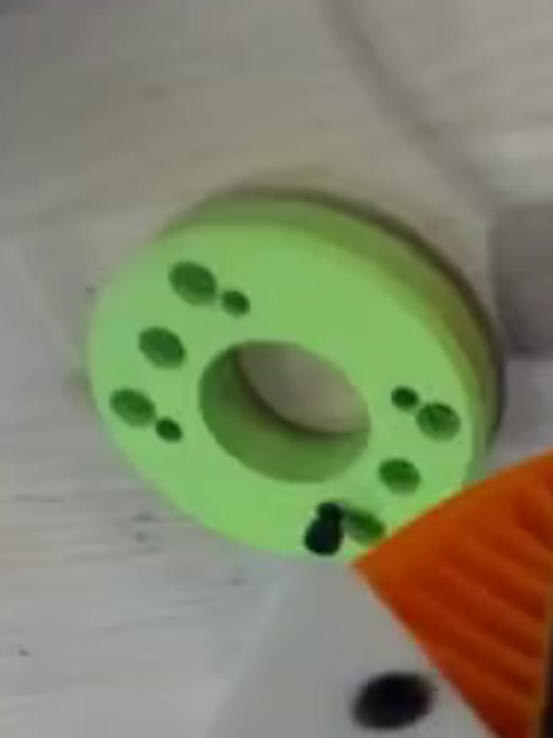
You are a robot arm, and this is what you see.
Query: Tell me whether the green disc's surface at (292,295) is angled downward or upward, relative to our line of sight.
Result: Down
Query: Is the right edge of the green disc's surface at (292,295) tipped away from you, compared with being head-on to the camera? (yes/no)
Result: No
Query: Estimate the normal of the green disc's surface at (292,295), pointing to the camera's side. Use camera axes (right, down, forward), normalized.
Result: [-0.34, 0.50, -0.80]
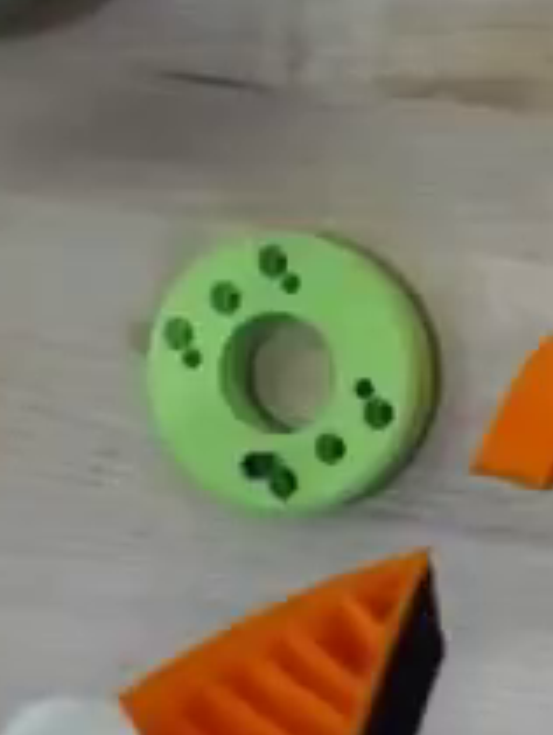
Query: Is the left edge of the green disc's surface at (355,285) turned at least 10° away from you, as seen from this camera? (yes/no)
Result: Yes
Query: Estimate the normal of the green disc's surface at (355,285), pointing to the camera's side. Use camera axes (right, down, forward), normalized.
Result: [-0.41, -0.05, -0.91]
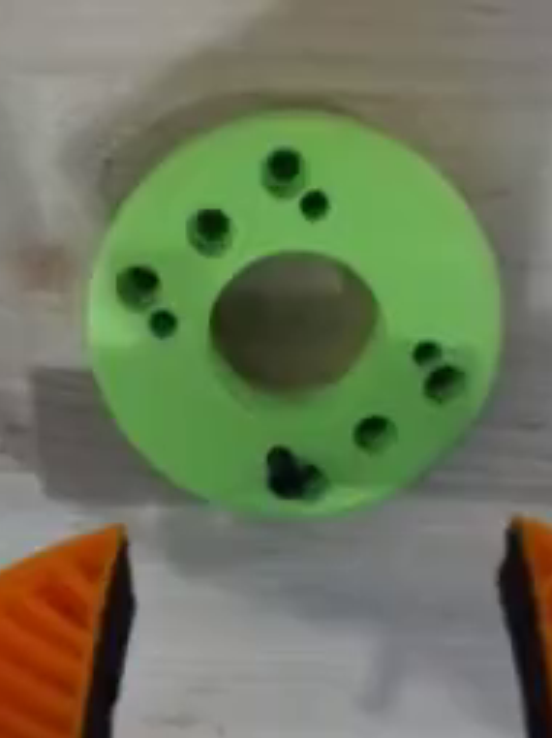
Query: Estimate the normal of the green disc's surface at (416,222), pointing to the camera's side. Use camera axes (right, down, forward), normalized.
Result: [0.02, 0.33, -0.94]
